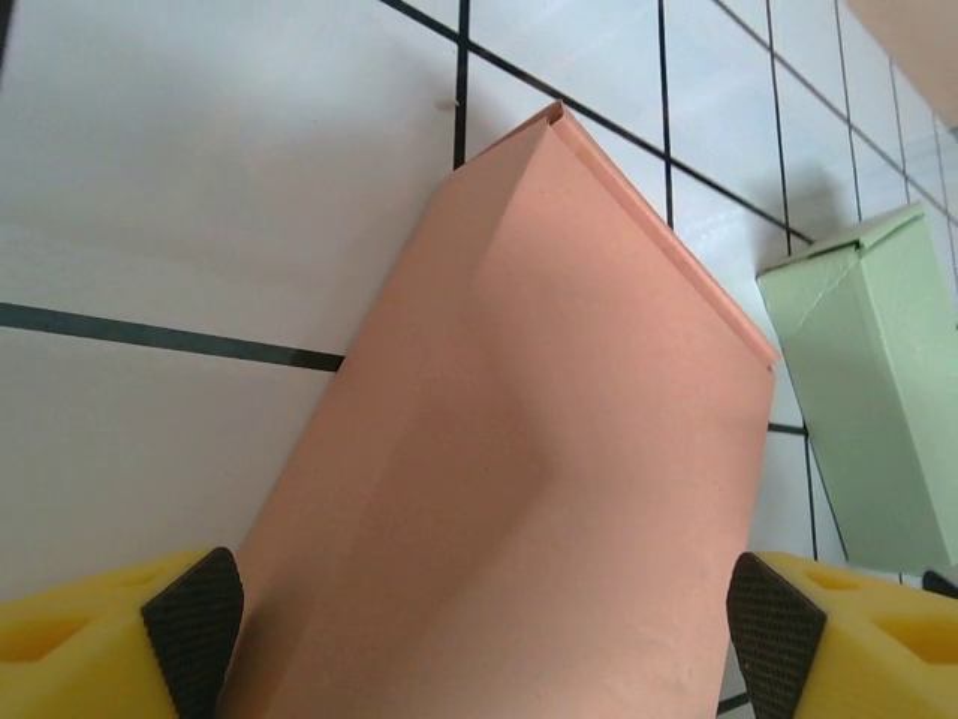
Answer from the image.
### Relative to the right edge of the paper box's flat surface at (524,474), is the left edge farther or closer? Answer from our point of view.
closer

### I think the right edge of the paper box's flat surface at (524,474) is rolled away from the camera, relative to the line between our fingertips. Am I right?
yes

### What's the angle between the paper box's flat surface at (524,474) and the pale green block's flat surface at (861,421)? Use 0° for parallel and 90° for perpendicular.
88°

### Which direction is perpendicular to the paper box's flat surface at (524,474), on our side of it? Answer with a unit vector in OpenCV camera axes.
x=0.62, y=-0.16, z=-0.77

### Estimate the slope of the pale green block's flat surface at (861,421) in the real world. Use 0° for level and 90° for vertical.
89°

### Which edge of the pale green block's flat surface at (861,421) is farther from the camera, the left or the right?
left

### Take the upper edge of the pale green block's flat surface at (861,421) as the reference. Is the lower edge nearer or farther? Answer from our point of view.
farther

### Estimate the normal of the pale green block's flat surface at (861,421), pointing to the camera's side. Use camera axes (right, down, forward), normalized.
x=-0.70, y=0.38, z=-0.60

